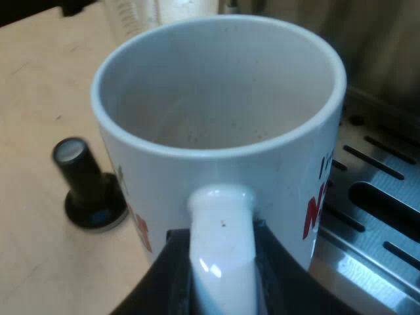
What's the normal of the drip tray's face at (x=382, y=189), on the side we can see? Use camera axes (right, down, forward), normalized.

(-0.07, -0.64, -0.77)

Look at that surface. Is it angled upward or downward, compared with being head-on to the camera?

up

